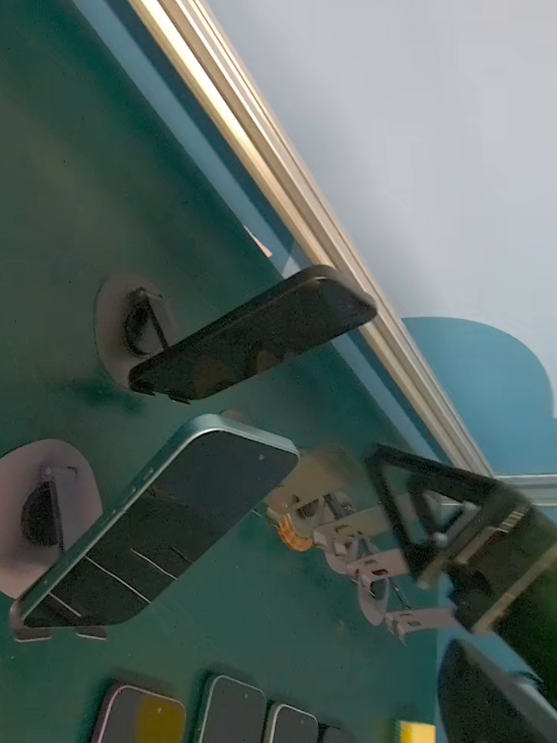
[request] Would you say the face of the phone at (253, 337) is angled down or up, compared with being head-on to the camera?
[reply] down
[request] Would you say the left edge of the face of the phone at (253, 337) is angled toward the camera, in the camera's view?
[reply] yes
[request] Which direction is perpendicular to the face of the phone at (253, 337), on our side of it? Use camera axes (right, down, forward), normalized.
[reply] (0.16, 0.90, -0.40)
